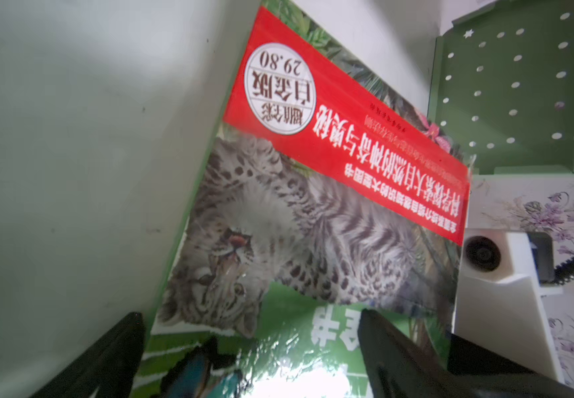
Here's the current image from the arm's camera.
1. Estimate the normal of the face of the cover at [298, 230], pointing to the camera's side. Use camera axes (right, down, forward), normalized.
x=0.53, y=-0.01, z=-0.85
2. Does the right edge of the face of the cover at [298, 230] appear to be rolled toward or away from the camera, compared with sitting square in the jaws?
Away
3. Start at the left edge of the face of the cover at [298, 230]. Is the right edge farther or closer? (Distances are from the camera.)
Farther
